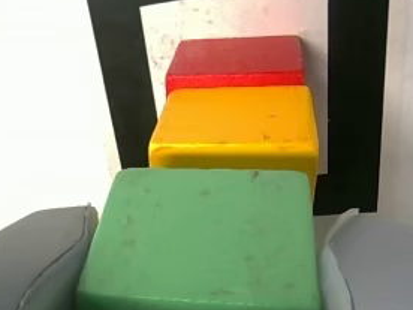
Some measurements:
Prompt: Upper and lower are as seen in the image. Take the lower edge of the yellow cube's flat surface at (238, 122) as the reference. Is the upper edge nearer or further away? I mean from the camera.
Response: Further away.

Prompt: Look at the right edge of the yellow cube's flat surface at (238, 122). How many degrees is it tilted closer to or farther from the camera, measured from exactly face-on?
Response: Closer to the camera by 1 deg.

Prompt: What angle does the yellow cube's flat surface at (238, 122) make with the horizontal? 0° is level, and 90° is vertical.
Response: 87 deg.

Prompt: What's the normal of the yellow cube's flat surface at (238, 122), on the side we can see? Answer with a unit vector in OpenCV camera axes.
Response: [-0.03, -0.88, -0.47]

